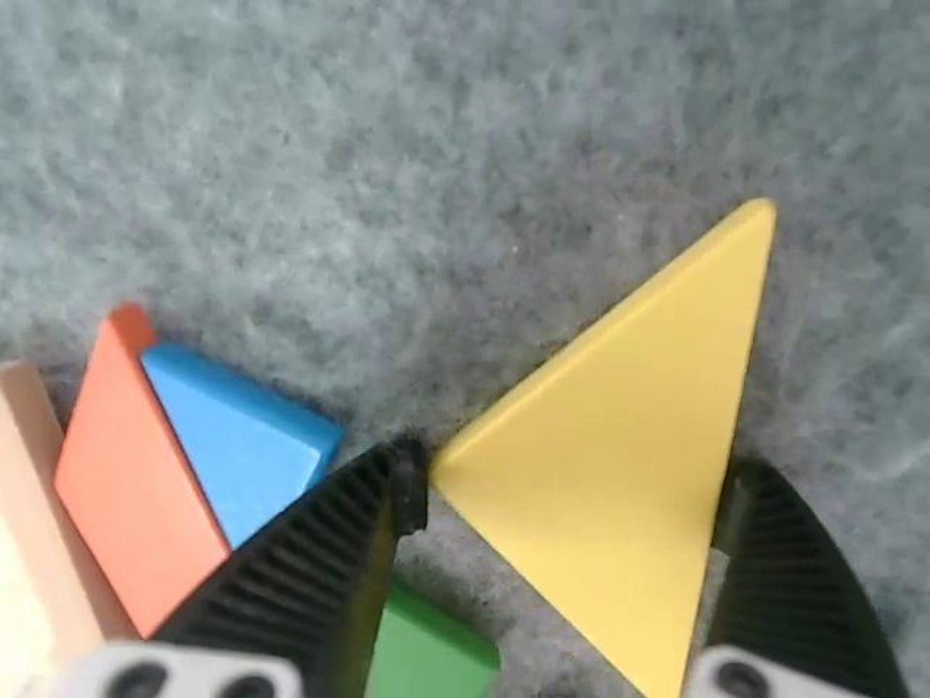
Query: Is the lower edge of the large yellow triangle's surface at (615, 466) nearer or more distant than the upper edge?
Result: More distant
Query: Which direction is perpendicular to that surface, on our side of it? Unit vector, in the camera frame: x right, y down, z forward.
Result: x=-0.05, y=0.33, z=-0.94
